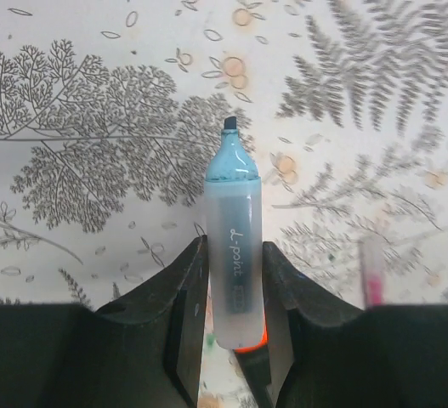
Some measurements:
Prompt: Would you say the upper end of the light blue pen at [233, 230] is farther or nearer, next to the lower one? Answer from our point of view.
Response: Nearer

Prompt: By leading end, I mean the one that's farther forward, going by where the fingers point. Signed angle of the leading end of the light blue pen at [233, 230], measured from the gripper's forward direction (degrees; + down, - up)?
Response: -56

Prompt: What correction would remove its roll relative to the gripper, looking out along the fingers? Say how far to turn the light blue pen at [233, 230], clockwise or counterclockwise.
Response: Turn it 3 deg clockwise

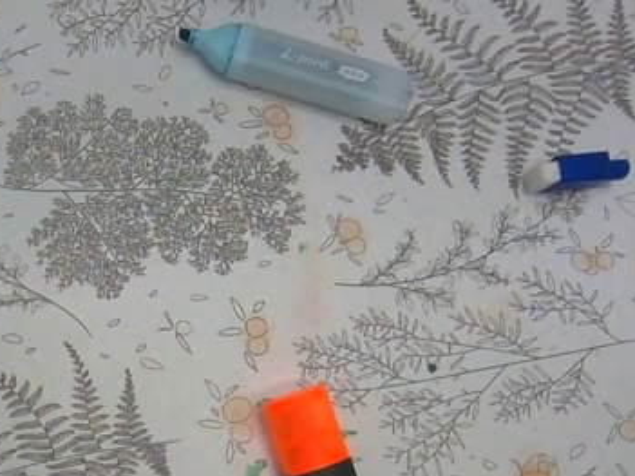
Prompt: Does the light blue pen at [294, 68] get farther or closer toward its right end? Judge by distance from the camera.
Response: Farther

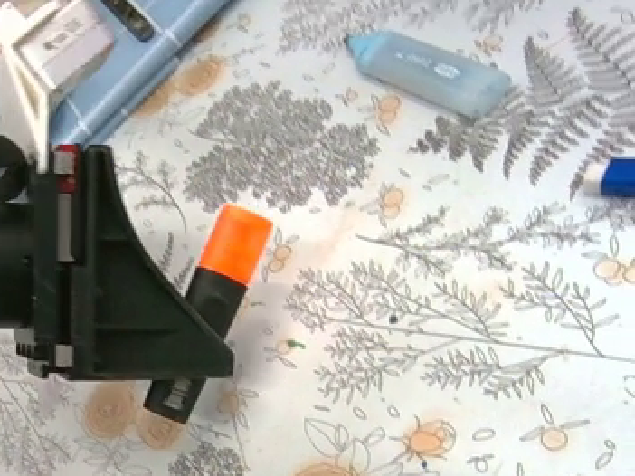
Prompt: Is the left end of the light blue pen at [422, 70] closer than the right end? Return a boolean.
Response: False

